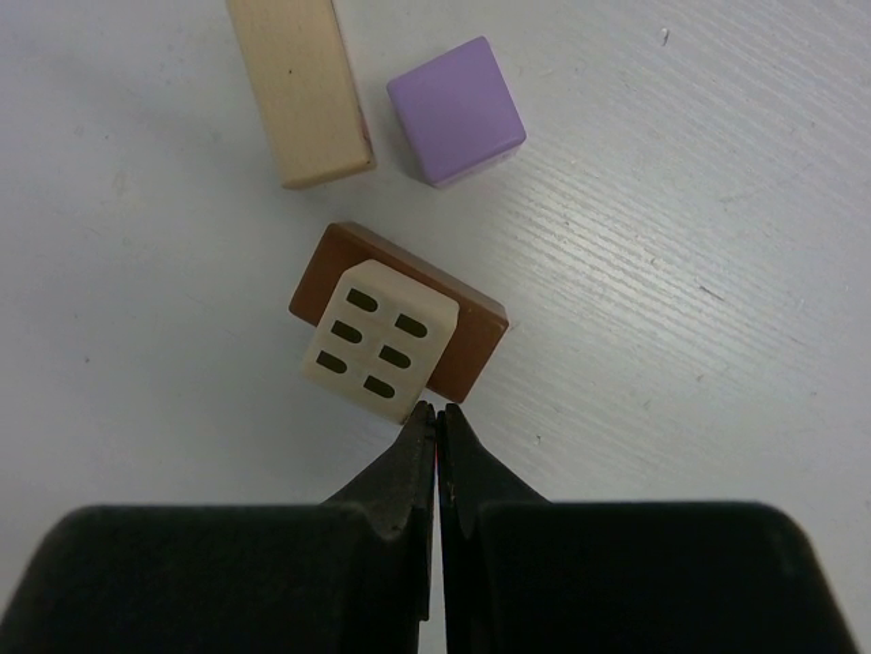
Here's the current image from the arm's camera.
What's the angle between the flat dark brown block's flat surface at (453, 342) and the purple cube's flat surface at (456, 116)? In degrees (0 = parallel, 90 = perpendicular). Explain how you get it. Normal (right, down, forward): [-0.07, 0.19, -0.98]
Other normal: [-0.05, 0.20, -0.98]
Result: 2°
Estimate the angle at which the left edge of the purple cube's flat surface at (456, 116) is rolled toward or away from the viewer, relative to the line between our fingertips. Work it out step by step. Normal (right, down, forward): [-0.05, 0.20, -0.98]
Line between the fingertips: [1.00, -0.01, -0.01]
Result: 2° away
